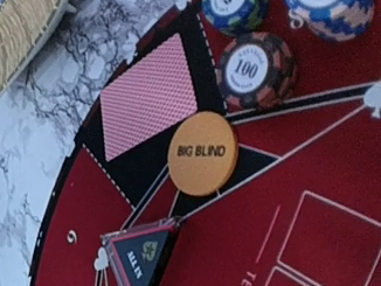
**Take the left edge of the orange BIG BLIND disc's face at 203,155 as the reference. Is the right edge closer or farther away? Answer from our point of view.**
Closer

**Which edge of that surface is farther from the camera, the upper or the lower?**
Upper

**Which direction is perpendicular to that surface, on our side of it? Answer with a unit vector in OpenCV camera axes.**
x=-0.63, y=-0.26, z=-0.73

